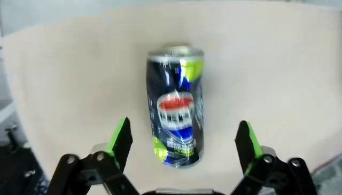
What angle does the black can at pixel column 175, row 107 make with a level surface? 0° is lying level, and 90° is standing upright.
1 deg
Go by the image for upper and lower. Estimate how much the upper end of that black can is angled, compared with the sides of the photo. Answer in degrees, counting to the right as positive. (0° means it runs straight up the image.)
-5
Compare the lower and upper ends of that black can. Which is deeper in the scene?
the lower end
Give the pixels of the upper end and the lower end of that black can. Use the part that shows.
column 170, row 47 and column 179, row 166
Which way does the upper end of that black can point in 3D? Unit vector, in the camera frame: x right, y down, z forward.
x=-0.08, y=-0.93, z=-0.37
